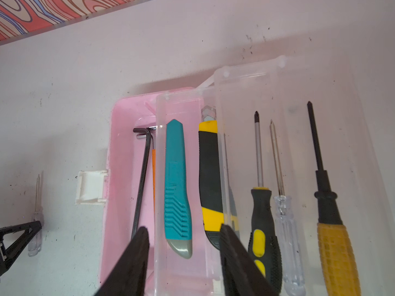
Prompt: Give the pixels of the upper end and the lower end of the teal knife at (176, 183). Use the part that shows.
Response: (173, 119) and (178, 259)

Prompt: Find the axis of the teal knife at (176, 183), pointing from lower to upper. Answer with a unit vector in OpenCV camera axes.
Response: x=-0.07, y=-0.97, z=0.24

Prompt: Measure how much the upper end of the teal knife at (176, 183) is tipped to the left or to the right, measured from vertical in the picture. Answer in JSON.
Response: {"direction": "left", "degrees": 2}

